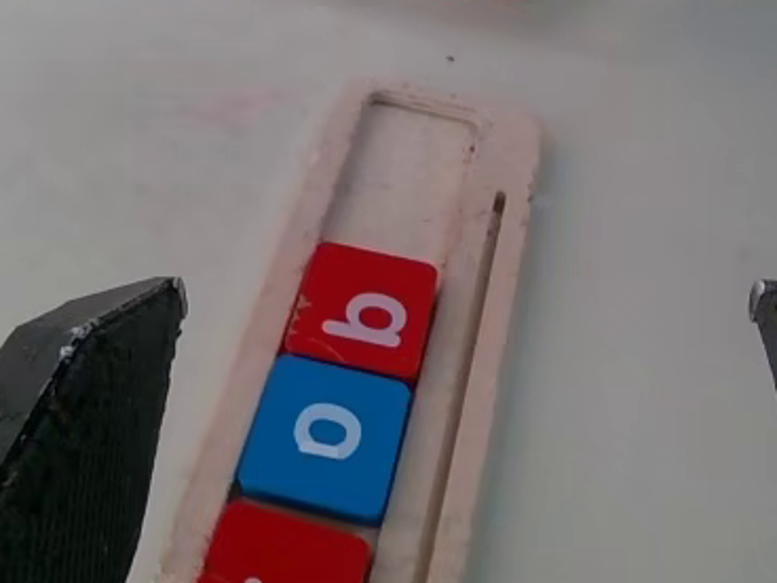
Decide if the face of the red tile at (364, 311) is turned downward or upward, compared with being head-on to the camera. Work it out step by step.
Normal (right, down, forward): (0.09, -0.50, -0.86)
Result: Upward.

